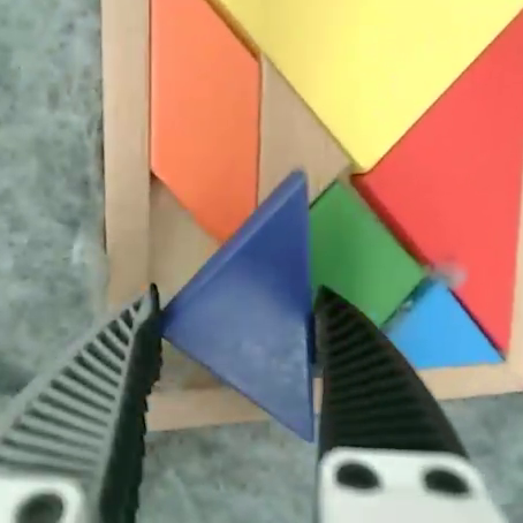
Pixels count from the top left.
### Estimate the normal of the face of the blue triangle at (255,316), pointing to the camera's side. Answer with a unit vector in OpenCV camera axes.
x=0.08, y=0.25, z=-0.96

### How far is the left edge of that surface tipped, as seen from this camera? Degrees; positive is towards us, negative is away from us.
4

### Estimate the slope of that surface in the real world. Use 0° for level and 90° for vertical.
15°

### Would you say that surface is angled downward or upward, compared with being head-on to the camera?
Down

